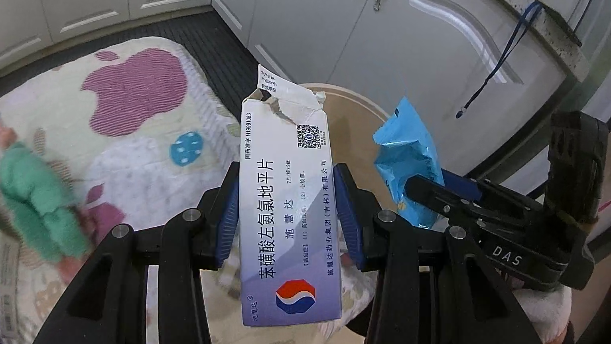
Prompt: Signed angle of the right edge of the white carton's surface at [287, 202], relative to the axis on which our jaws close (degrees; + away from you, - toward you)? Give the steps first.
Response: Normal (right, down, forward): [0.31, -0.24, -0.92]
Line between the fingertips: [1.00, -0.01, 0.08]
Result: 14

